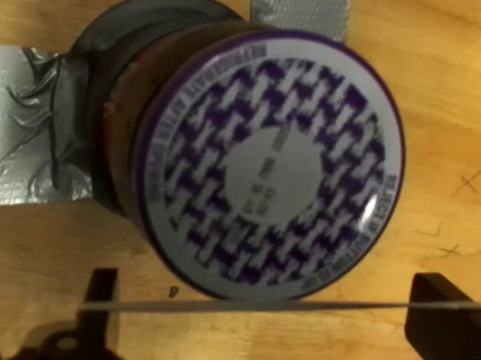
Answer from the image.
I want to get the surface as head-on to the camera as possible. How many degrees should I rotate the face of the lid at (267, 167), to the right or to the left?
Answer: Turn it 21° left
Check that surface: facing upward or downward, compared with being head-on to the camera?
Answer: Down
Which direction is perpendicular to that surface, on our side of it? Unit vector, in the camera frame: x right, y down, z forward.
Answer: (0.31, 0.23, -0.92)
